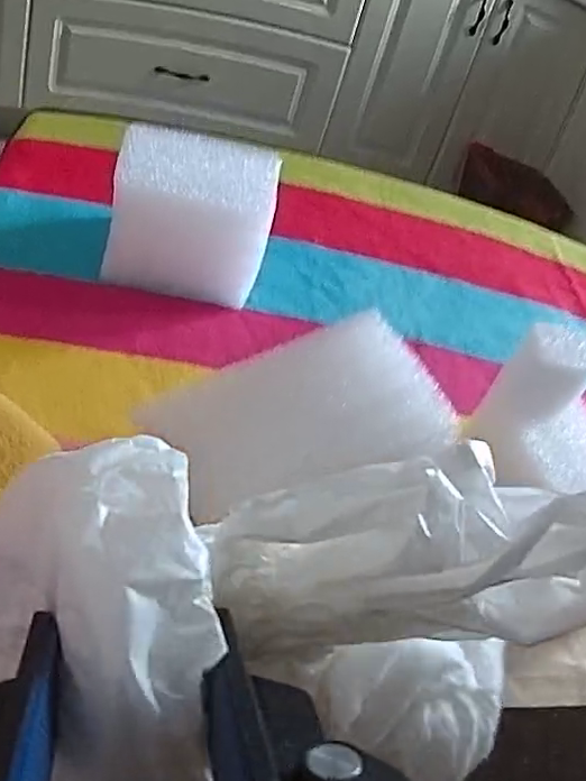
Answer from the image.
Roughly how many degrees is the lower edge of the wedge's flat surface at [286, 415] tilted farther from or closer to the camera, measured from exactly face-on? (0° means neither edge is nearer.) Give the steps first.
Normal (right, down, forward): [-0.06, -0.52, -0.85]
Result: closer to the camera by 29°
